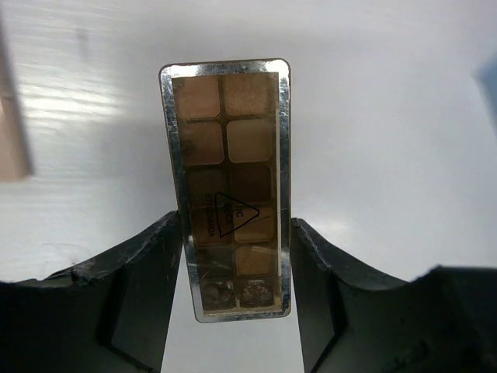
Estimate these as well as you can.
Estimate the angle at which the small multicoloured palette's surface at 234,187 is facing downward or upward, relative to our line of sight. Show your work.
Normal (right, down, forward): (0.06, 0.33, -0.94)
Result: Down by 20 deg
